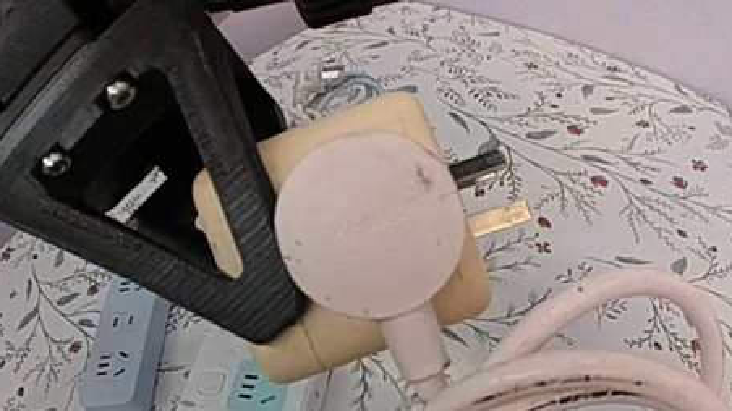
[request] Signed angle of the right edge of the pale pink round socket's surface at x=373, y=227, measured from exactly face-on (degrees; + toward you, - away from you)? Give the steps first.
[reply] Normal (right, down, forward): [-0.04, -0.03, -1.00]
Result: 2
